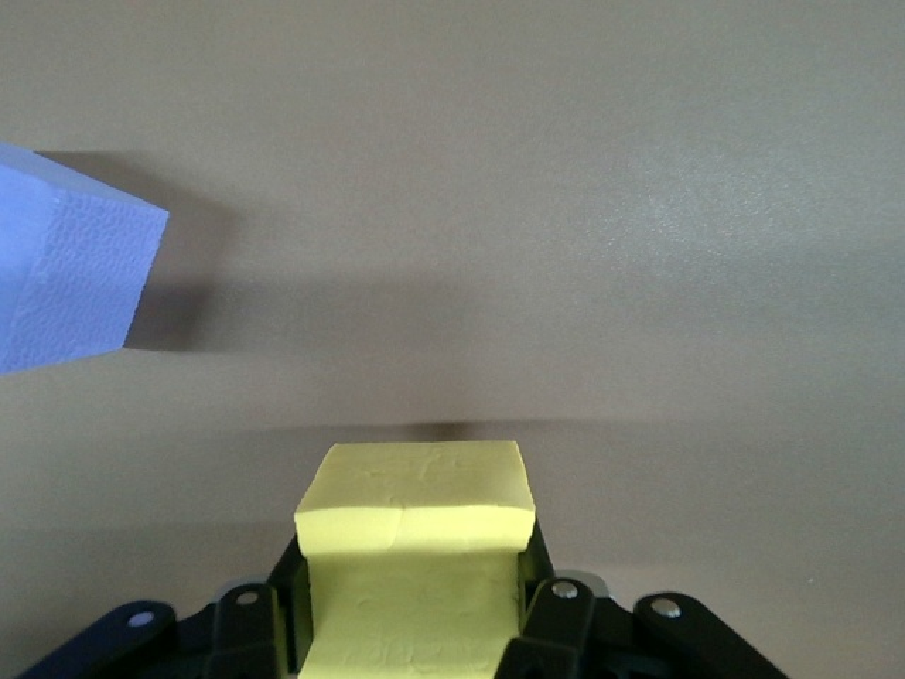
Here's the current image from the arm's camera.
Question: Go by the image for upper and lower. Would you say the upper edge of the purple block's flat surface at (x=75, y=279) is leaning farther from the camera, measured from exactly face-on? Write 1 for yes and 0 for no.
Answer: 0

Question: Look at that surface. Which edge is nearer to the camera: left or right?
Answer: left

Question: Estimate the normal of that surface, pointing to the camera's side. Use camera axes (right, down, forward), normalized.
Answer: (0.91, 0.41, 0.02)

